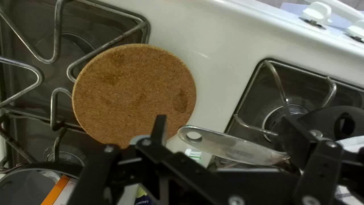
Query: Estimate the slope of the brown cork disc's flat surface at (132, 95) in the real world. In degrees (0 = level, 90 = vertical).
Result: 15°
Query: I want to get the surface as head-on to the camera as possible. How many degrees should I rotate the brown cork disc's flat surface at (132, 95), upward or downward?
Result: Turn it 30° up
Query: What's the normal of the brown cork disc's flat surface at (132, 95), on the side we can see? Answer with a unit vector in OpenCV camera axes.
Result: [0.23, 0.52, -0.82]
